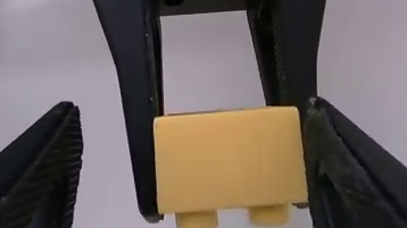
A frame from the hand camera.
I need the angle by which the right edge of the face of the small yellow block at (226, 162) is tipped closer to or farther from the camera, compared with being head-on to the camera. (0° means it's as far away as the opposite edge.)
Farther by 4°.

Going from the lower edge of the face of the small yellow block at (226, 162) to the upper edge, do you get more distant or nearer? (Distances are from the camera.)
Nearer.

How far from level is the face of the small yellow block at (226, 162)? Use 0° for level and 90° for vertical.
39°.

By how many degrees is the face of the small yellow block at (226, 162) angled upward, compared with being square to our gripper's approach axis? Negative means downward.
40

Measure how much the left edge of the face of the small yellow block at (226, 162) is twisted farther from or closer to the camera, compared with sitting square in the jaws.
0°.

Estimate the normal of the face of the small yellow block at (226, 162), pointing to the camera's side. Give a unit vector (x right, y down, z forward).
x=0.02, y=0.08, z=-1.00

